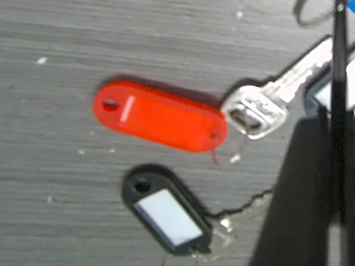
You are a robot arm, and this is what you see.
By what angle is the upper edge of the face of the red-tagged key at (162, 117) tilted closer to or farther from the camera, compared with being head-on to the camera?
closer by 48 deg
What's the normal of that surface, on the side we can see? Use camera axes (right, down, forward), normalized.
x=-0.17, y=0.75, z=-0.64
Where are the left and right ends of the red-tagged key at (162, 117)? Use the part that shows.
(96, 95) and (225, 139)
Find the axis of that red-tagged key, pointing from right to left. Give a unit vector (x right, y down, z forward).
x=-0.93, y=-0.33, z=-0.14
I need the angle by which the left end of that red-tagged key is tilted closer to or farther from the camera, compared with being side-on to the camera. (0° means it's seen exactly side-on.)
closer by 6 deg
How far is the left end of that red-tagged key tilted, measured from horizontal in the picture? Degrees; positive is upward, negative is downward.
19
